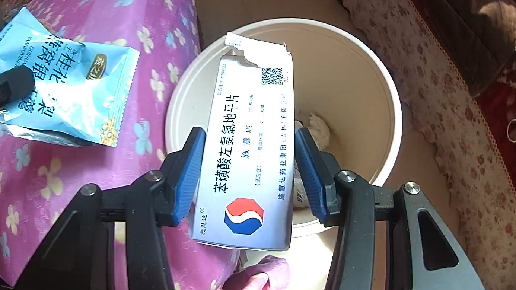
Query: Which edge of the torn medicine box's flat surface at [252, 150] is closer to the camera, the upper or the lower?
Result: Lower
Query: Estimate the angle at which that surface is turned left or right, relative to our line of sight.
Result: 2 degrees left
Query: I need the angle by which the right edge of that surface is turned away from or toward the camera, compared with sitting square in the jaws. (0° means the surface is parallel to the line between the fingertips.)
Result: 4 degrees toward
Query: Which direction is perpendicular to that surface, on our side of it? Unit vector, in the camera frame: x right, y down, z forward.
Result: (-0.02, -0.35, -0.94)
